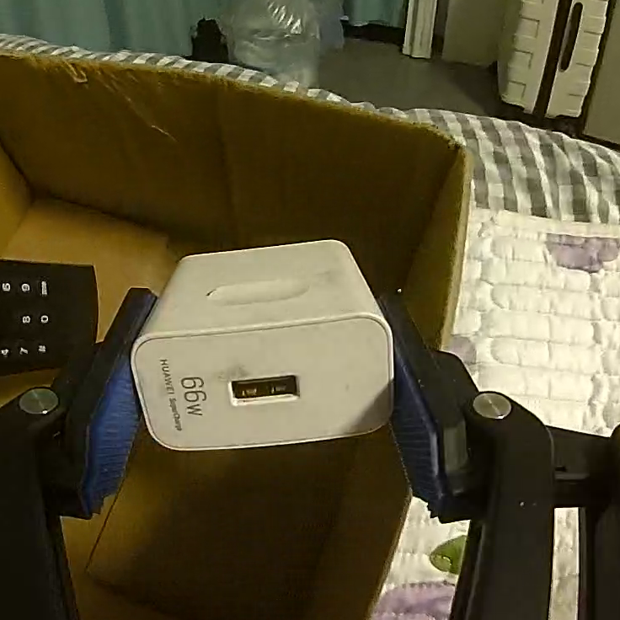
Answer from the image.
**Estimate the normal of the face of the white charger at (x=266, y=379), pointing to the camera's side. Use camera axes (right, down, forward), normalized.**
(0.07, 0.38, -0.92)

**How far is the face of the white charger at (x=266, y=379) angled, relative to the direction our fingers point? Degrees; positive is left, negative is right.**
1

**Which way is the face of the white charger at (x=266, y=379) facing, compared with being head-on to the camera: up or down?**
Down.

